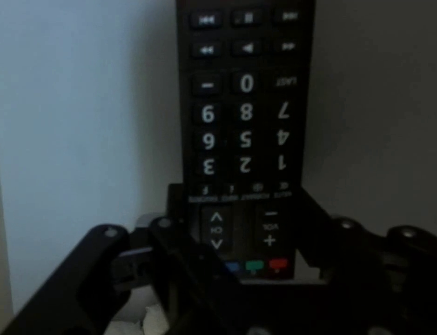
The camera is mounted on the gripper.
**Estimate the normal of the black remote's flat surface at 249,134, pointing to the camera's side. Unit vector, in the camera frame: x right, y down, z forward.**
[0.15, 0.31, -0.94]

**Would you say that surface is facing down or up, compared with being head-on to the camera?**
down

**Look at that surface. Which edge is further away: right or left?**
the right edge

